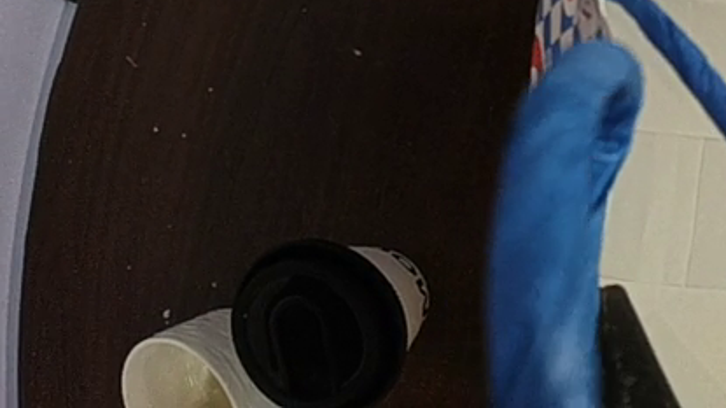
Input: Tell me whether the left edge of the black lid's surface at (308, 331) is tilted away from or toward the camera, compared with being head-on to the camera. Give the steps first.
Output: Normal (right, down, forward): [-0.33, -0.01, -0.94]
Result: Away.
